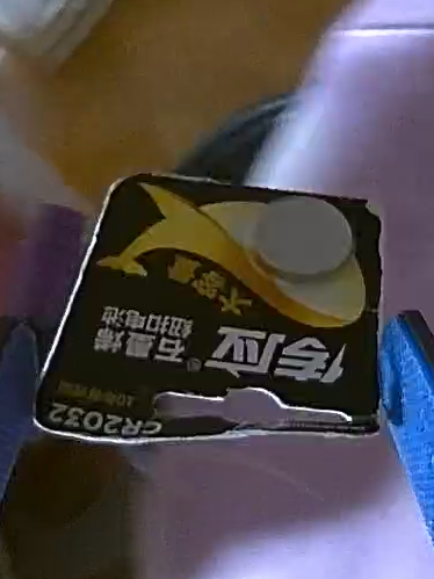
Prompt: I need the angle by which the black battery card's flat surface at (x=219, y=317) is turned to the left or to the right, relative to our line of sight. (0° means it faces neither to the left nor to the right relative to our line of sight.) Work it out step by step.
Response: Normal (right, down, forward): (0.05, -0.43, -0.90)
Result: Right by 4°

